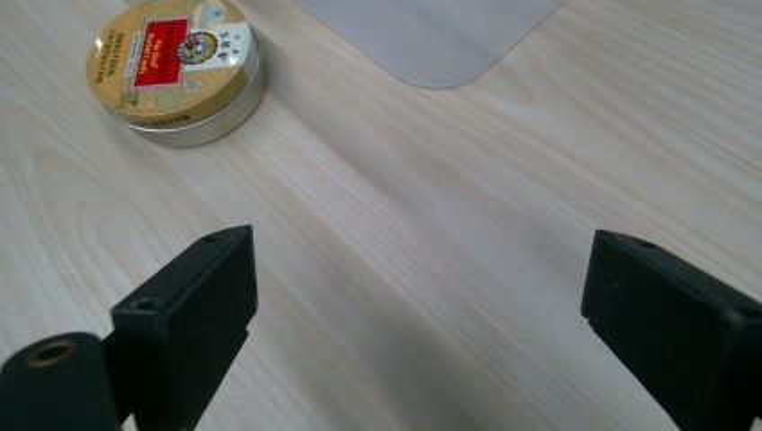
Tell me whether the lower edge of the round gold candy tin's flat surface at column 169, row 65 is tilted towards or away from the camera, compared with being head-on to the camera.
towards
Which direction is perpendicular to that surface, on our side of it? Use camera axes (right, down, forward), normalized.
(-0.04, -0.39, -0.92)
